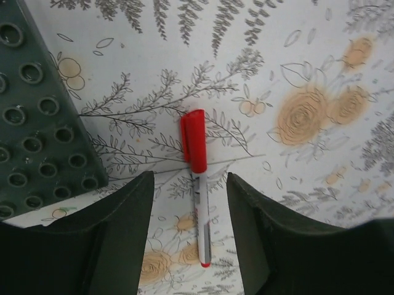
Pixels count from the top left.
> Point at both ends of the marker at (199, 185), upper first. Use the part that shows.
(190, 110) and (208, 266)
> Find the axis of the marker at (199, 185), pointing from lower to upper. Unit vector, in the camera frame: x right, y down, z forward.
x=-0.09, y=-0.84, z=-0.54
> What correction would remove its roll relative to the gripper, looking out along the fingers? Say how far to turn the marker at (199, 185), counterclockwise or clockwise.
Turn it 6° CW
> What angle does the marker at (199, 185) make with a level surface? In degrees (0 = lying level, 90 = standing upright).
4°
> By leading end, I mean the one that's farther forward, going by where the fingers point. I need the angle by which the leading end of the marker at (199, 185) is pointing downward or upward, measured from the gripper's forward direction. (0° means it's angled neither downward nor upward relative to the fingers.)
73° up
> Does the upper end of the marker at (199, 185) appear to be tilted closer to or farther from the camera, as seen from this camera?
Closer
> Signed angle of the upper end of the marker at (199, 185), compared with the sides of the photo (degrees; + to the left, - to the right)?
7
